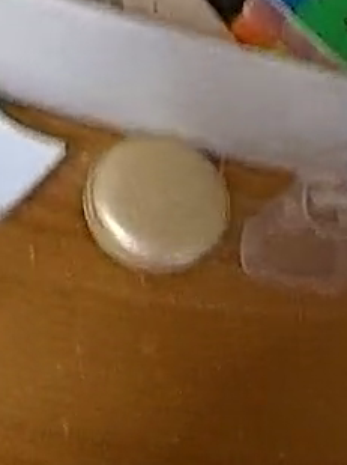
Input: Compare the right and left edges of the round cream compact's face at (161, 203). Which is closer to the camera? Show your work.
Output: Normal (right, down, forward): x=0.31, y=-0.29, z=-0.91
Result: left
